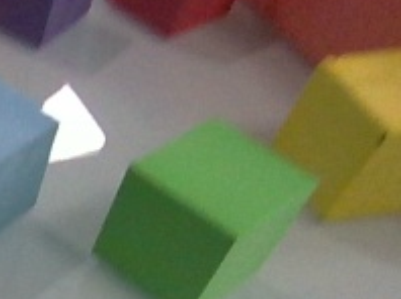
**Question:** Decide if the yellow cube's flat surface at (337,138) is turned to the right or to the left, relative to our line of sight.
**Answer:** To the left

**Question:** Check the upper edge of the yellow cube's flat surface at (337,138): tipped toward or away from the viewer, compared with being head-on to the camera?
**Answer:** Toward the viewer

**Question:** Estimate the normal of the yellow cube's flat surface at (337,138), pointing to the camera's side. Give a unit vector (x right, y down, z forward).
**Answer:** [-0.76, 0.15, -0.64]

